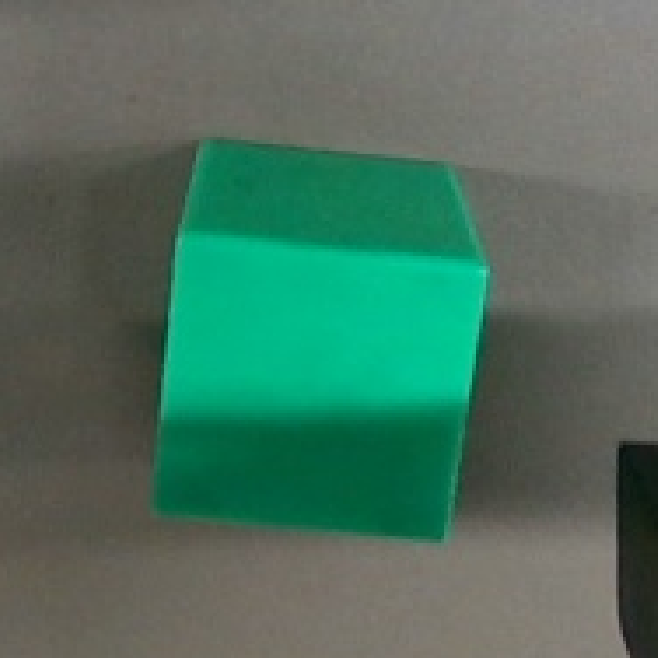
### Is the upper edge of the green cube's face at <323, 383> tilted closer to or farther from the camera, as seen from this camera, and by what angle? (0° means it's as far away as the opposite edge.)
27 degrees closer to the camera.

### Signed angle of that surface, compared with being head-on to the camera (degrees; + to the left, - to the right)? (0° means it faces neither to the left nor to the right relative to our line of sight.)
1

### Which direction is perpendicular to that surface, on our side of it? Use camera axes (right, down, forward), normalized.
[-0.01, 0.42, -0.91]

